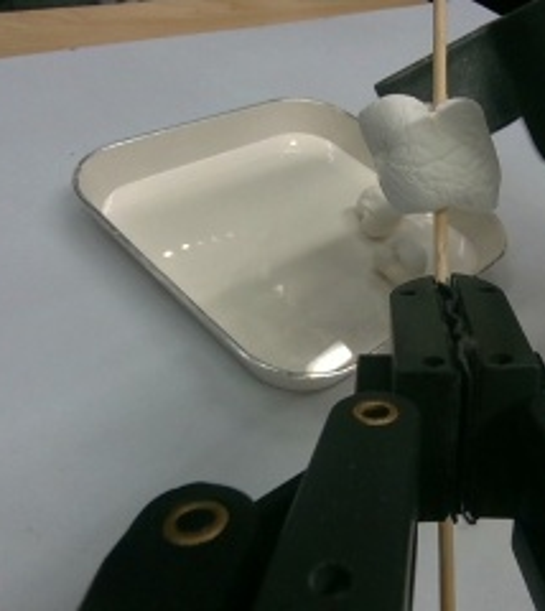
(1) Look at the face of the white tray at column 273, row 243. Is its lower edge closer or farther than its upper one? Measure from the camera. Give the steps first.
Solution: Normal (right, down, forward): (0.09, -0.66, -0.74)
Result: closer
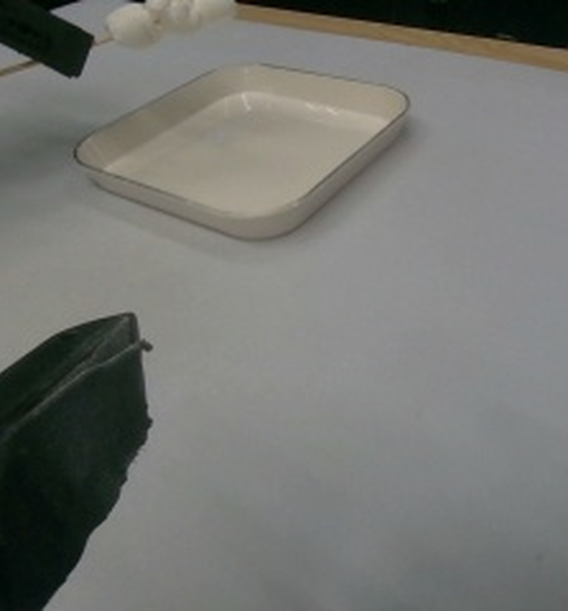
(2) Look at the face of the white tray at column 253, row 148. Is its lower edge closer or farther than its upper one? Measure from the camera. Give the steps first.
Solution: Normal (right, down, forward): (-0.16, -0.72, -0.68)
Result: closer
